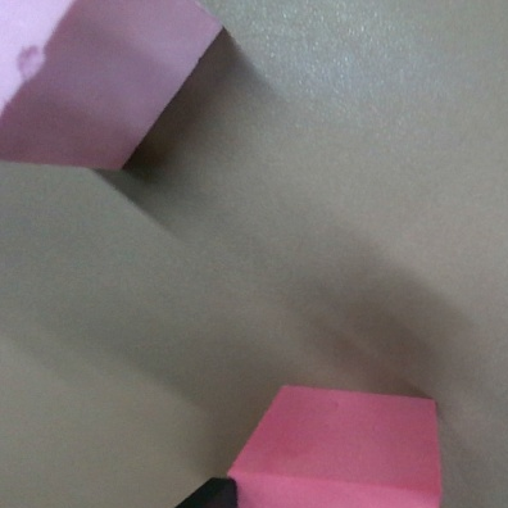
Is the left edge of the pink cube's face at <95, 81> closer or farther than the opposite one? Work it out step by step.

Normal (right, down, forward): (0.74, 0.65, -0.16)
Result: closer

